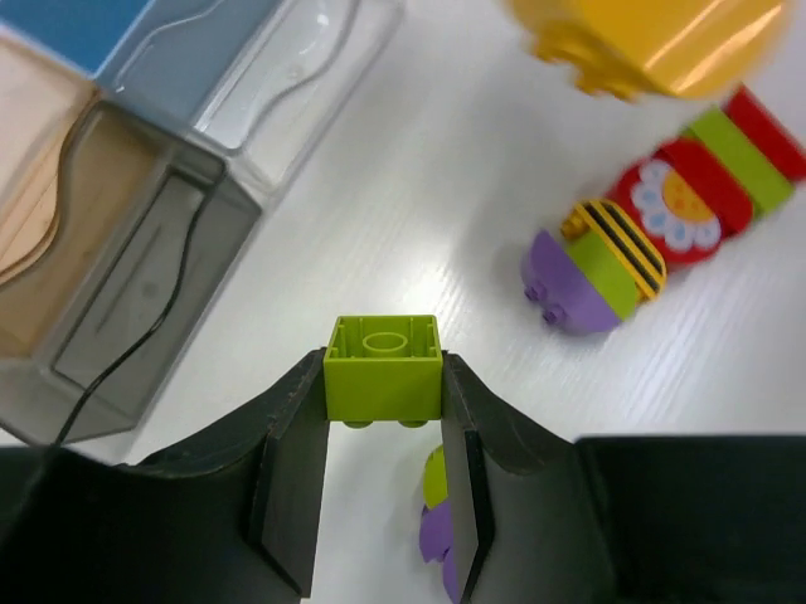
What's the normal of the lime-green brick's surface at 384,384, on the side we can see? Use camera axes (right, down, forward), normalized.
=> (-0.03, 0.34, -0.94)
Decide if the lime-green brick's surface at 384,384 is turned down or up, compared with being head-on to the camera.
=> Down
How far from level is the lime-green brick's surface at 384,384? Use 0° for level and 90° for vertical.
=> 28°
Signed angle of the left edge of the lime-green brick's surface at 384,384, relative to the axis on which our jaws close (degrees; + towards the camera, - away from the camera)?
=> -2
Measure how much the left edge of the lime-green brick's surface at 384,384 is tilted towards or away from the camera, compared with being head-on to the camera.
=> Away by 4°
